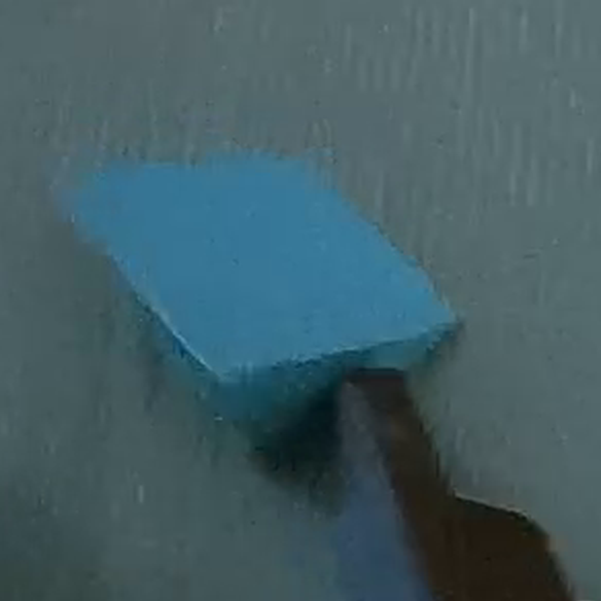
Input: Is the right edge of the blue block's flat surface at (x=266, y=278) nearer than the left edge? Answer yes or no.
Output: no
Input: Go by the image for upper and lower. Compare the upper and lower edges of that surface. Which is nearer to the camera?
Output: the lower edge
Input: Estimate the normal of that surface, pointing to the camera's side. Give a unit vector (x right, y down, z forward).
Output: x=0.12, y=-0.71, z=-0.69
